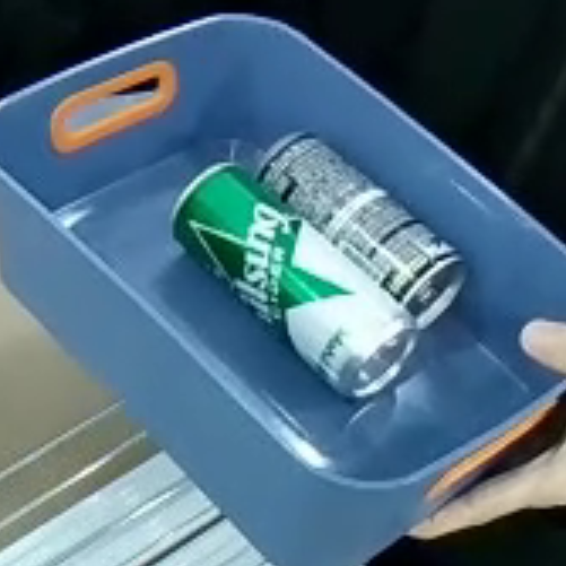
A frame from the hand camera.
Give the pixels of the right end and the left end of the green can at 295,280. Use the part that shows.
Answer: 398,377 and 190,185
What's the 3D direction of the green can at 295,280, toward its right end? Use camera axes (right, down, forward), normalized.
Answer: [0.66, 0.62, -0.43]
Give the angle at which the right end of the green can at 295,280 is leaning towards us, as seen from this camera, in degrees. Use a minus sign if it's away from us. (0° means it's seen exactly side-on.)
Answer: 26
